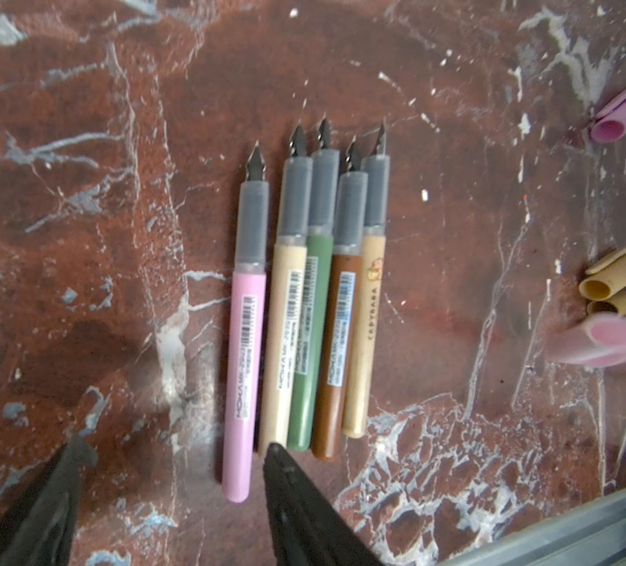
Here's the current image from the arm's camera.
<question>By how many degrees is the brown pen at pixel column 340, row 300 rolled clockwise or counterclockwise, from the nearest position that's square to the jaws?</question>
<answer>CW by 7 degrees.</answer>
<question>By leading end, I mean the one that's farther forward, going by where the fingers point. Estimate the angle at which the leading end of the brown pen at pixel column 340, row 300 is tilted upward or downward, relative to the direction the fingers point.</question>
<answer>Up by 65 degrees.</answer>
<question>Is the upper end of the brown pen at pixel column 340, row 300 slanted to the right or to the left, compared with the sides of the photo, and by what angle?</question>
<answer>Right by 6 degrees.</answer>
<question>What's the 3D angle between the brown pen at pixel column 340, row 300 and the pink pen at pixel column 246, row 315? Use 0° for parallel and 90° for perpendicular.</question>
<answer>3 degrees.</answer>
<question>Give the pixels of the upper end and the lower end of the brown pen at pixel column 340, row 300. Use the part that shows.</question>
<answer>column 357, row 141 and column 323, row 459</answer>
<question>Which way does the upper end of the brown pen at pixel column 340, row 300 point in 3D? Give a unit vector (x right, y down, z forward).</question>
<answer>x=0.10, y=-0.99, z=0.02</answer>
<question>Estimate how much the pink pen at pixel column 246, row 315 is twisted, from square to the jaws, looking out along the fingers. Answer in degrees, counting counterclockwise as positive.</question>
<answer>-4</answer>
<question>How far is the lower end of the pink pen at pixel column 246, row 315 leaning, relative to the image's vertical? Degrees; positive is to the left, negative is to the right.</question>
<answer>4</answer>
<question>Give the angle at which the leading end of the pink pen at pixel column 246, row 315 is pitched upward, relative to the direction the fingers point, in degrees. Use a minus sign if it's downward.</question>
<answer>66</answer>
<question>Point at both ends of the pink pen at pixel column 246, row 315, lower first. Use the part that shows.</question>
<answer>column 234, row 502 and column 257, row 142</answer>
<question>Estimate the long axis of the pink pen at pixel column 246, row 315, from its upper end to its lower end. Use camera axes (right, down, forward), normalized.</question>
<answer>x=-0.07, y=1.00, z=0.01</answer>
